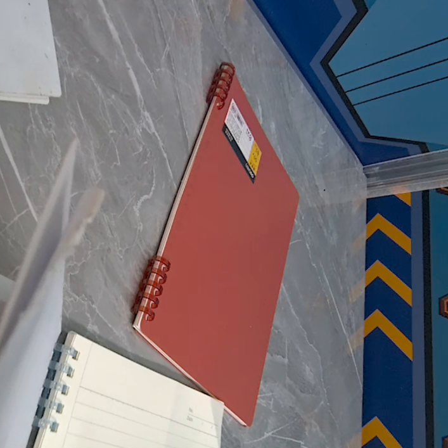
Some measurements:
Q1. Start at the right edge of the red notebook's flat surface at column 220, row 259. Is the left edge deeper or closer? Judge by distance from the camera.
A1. closer

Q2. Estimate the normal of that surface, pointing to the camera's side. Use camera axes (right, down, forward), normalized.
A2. (0.86, -0.09, -0.50)

